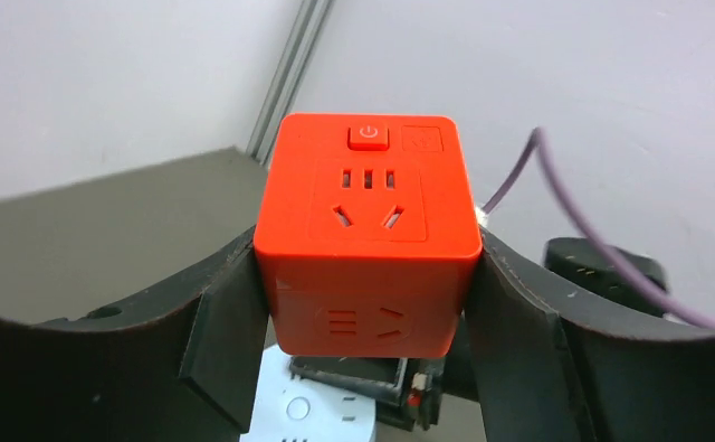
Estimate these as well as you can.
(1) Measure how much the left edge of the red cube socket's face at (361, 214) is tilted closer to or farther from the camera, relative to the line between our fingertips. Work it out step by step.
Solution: Normal (right, down, forward): (-0.03, -0.55, -0.83)
Line between the fingertips: (1.00, 0.00, -0.03)
Result: 0°
